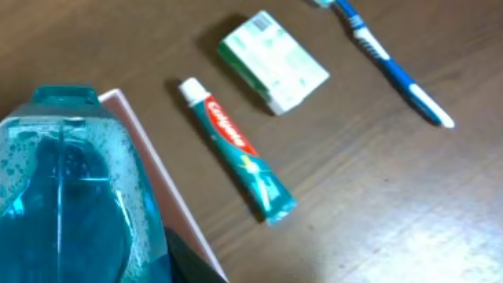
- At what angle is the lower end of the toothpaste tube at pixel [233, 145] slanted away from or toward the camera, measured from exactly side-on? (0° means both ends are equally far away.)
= 6 degrees away.
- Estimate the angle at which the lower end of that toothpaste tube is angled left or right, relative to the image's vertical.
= 36 degrees right.
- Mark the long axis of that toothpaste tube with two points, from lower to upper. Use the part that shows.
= [285, 216] and [186, 80]
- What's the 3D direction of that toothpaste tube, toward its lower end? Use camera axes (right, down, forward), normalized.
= x=0.56, y=0.82, z=0.12
